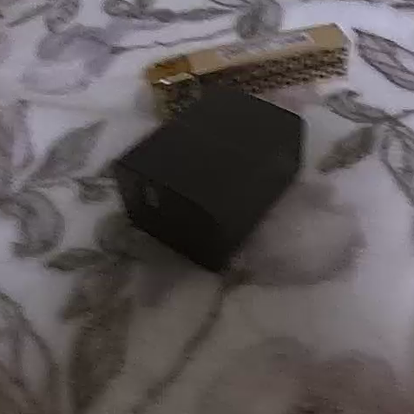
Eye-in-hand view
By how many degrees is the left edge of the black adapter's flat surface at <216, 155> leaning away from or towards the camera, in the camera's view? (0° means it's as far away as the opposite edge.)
5 deg away
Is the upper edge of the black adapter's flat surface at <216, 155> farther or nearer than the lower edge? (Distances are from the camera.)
farther
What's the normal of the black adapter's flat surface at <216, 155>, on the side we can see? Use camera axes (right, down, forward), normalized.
[-0.08, -0.66, -0.74]
